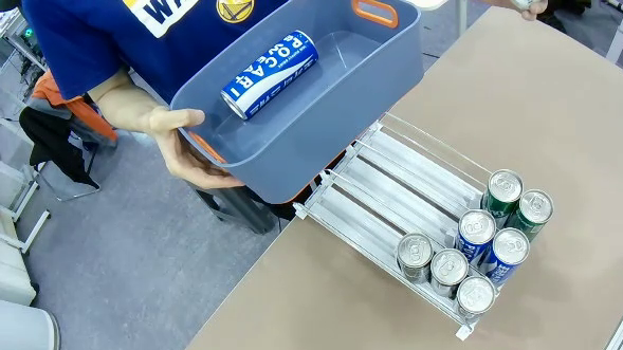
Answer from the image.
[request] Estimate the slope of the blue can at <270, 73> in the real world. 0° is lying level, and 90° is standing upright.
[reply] 2 degrees
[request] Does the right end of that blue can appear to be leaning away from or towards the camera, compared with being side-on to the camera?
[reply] Away
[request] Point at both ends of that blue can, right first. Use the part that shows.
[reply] <310, 39> and <231, 109>
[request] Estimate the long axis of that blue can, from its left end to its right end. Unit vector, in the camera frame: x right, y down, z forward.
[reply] [0.70, -0.70, 0.11]
